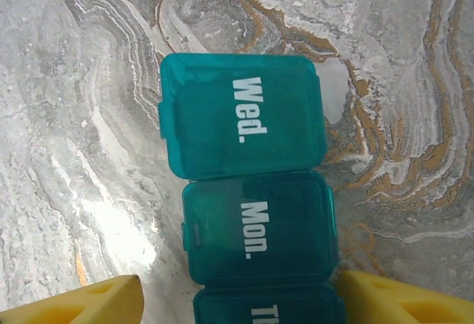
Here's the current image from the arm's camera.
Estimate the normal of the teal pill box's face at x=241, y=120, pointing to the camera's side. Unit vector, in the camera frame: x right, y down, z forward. (-0.09, -0.01, -1.00)
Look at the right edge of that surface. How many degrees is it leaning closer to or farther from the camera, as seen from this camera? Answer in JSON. {"direction": "closer", "degrees": 4}
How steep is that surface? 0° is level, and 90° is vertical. 6°
